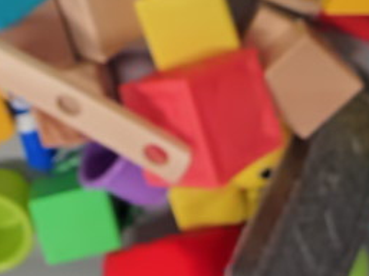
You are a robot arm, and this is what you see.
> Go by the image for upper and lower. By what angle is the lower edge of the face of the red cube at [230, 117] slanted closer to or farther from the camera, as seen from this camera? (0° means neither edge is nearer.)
3° closer to the camera
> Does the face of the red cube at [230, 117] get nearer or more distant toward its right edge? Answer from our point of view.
more distant
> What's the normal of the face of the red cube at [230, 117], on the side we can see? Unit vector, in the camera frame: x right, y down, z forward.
[0.67, -0.01, -0.74]
